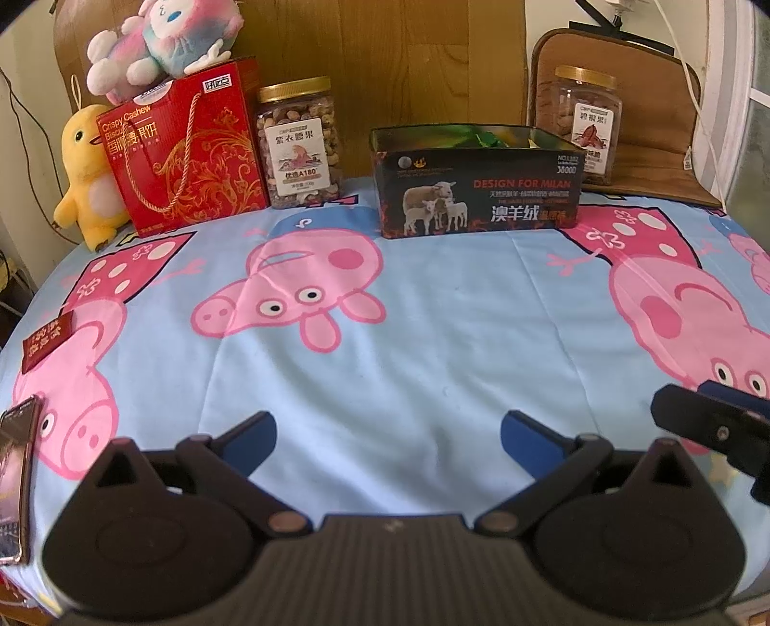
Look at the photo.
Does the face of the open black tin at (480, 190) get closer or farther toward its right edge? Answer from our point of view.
Farther.
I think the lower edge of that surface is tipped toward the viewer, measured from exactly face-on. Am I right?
Nope.
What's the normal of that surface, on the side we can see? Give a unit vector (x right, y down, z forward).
x=0.07, y=0.62, z=-0.78
